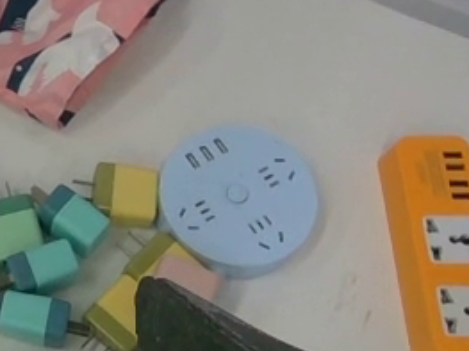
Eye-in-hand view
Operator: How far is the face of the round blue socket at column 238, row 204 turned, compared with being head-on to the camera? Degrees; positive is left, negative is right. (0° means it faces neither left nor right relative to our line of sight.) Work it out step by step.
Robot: Normal (right, down, forward): (0.24, -0.40, -0.88)
Result: -15
